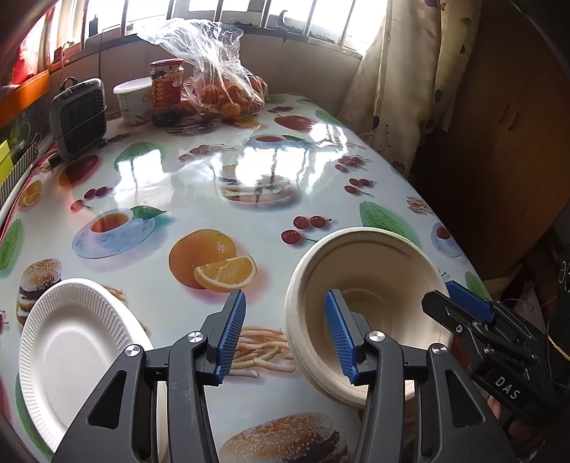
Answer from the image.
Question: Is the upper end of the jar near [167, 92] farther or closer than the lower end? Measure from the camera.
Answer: closer

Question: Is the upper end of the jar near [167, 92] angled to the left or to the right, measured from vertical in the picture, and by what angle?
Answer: 2° right

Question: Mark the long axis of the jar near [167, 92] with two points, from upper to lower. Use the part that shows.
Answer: [169, 59] and [167, 126]

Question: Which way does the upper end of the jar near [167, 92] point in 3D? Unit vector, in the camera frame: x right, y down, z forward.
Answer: [0.22, -0.66, -0.71]

